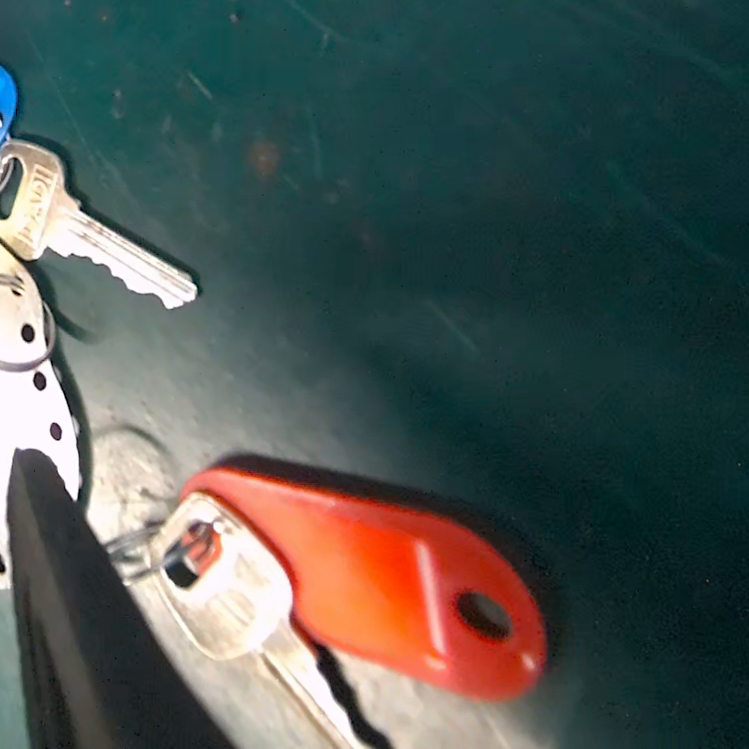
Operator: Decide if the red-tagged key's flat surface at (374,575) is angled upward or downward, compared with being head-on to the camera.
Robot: Down
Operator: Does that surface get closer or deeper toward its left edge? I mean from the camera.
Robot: Deeper
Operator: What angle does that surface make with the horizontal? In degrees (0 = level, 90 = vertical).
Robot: 1 degree
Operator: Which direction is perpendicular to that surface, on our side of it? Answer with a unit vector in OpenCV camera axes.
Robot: (-0.25, 0.16, -0.96)
